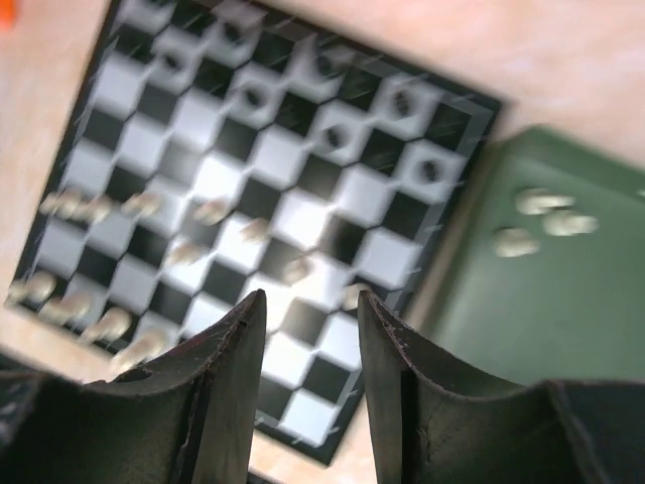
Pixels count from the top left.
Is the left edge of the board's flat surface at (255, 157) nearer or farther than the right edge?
farther
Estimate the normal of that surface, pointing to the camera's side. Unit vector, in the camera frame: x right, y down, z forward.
x=-0.12, y=0.09, z=-0.99
